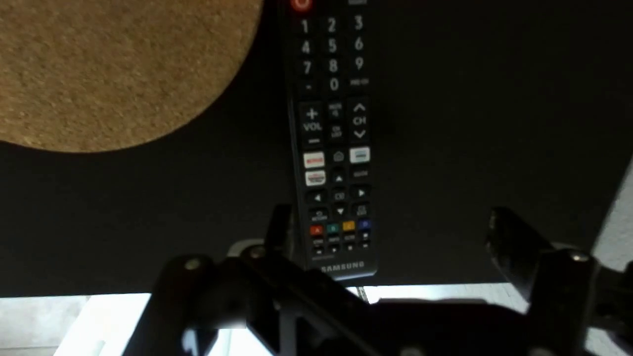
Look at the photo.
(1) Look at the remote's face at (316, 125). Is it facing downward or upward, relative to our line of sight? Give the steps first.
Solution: Normal (right, down, forward): [0.19, 0.41, -0.89]
Result: Down.
